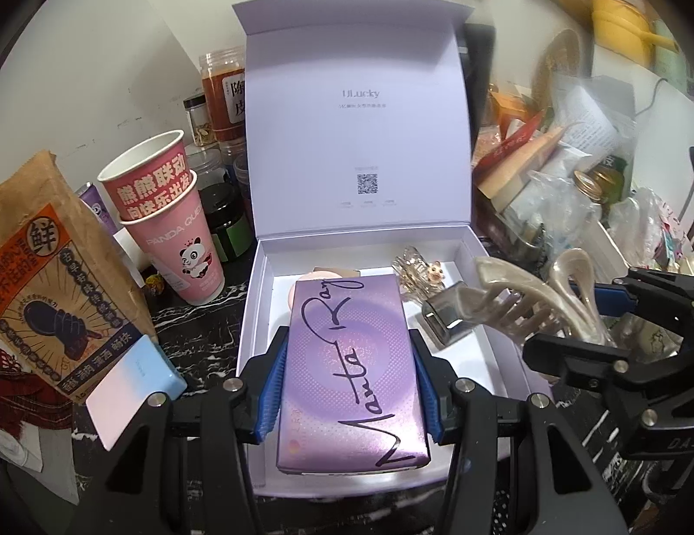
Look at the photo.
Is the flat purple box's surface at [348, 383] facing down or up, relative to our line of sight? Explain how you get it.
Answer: Normal (right, down, forward): [-0.01, -0.73, -0.68]
Result: up
